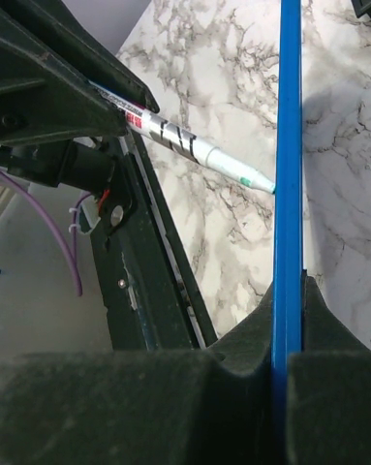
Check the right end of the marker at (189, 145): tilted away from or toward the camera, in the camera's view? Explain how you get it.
Ends: right (274, 191); left (86, 90)
Axis, left to right (right, down, forward): (0.77, 0.47, -0.43)
Result: toward the camera
